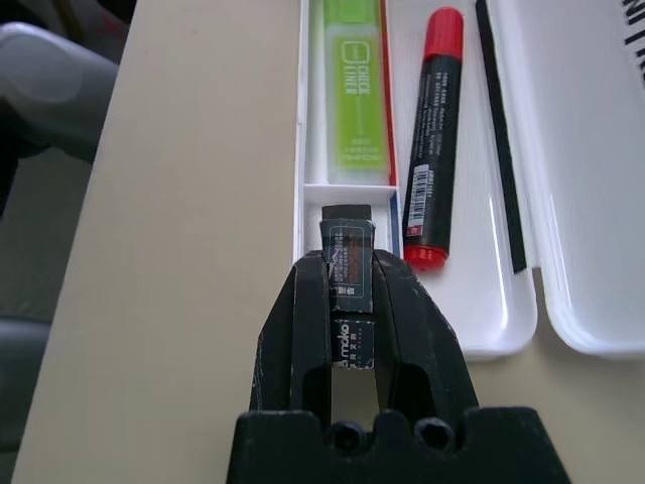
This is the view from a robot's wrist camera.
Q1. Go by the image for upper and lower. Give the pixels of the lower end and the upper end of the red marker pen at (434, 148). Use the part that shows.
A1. (423, 270) and (447, 7)

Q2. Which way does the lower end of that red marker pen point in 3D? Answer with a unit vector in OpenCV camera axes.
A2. (-0.17, 0.94, -0.30)

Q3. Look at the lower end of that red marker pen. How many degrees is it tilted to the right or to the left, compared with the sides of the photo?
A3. left by 5 deg

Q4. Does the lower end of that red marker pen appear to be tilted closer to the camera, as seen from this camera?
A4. yes

